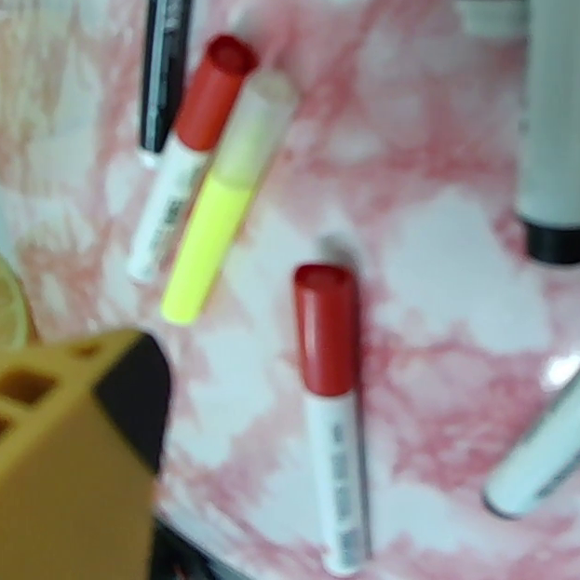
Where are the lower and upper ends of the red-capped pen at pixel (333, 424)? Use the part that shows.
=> (348, 576) and (324, 263)
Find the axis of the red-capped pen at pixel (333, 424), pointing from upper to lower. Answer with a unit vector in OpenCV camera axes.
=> (0.04, 0.87, 0.49)
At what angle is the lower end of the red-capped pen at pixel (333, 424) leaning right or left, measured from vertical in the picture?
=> Right by 4°
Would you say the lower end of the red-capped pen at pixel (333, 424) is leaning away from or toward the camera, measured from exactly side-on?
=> Away
